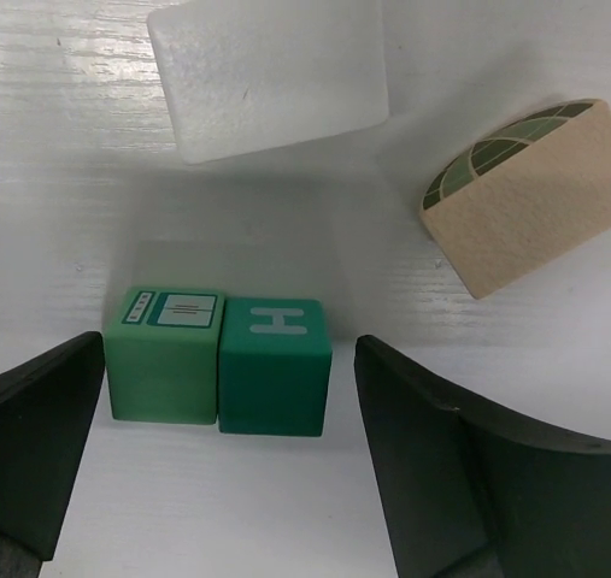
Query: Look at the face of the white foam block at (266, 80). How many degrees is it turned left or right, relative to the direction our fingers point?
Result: 2 degrees left
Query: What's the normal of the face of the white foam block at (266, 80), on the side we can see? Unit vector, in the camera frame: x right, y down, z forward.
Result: x=0.07, y=0.43, z=-0.90
